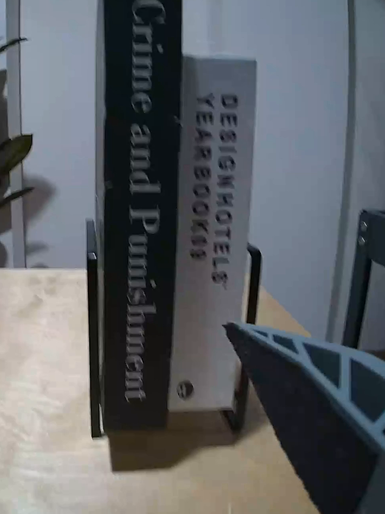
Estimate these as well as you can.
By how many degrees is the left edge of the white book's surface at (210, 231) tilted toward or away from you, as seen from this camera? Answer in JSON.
{"direction": "toward", "degrees": 19}

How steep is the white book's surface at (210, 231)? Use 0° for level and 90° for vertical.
90 degrees

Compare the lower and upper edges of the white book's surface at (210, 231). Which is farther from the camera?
Lower

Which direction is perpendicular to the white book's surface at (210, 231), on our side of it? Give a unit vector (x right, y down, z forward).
(0.27, 0.28, -0.92)

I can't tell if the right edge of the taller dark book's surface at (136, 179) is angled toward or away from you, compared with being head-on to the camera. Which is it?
Away

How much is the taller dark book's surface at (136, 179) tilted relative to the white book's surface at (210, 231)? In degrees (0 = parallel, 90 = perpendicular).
1 degree

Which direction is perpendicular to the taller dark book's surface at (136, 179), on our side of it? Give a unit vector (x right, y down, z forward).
(0.29, 0.27, -0.92)

